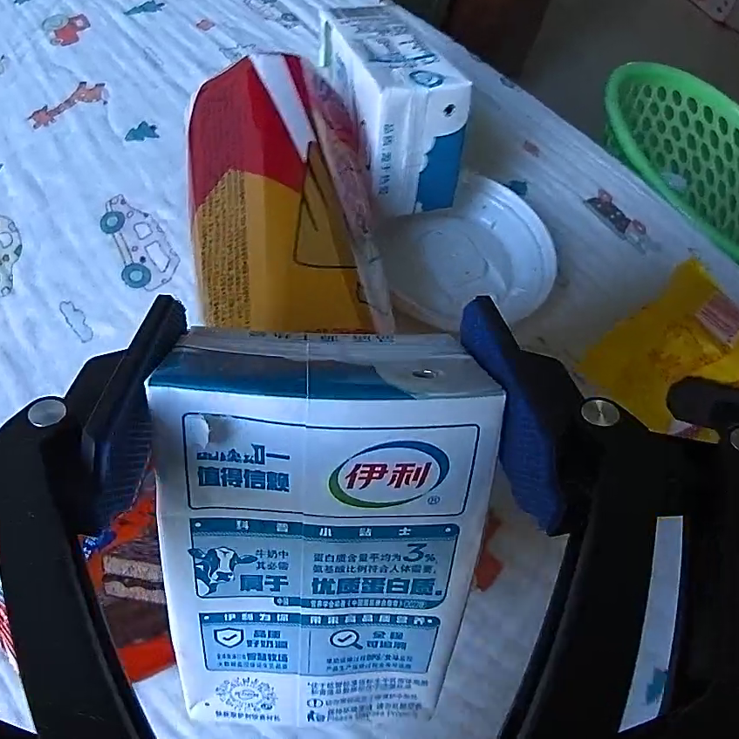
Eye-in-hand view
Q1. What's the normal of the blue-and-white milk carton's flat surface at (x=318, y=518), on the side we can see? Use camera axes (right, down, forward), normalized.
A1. (0.10, 0.27, -0.96)

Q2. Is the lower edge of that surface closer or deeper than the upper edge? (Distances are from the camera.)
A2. deeper

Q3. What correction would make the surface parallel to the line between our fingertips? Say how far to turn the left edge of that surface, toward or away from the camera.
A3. 0°

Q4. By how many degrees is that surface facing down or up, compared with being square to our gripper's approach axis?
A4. 21° up

